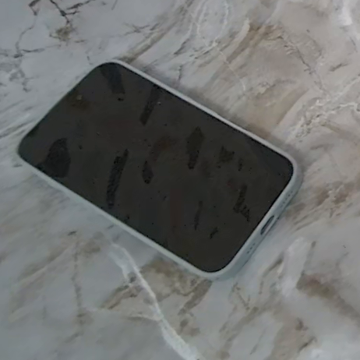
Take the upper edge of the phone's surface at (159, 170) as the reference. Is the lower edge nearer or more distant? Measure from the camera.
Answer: nearer
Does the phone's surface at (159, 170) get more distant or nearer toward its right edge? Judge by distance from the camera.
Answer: nearer
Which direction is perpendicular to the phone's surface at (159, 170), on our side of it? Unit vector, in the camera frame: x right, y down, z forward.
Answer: (-0.44, -0.40, -0.80)
